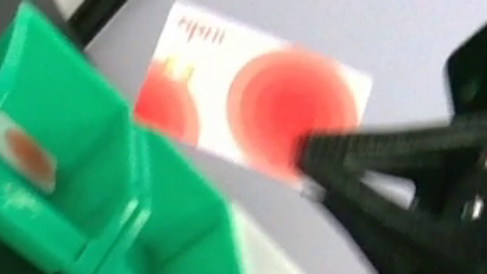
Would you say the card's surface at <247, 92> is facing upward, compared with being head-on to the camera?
yes
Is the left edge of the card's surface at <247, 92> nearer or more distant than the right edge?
nearer
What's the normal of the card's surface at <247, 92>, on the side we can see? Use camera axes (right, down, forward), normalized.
(0.32, -0.38, -0.87)
